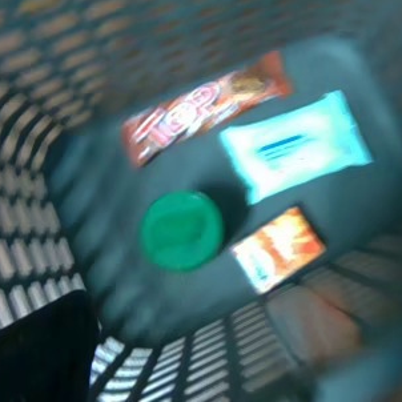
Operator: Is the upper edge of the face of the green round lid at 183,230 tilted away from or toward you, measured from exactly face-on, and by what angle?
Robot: 7 deg away from me
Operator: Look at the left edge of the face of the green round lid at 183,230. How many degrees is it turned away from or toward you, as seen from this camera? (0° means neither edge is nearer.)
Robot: 6 deg away from me
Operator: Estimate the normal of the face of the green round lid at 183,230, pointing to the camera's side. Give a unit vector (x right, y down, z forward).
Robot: (-0.07, -0.18, -0.98)
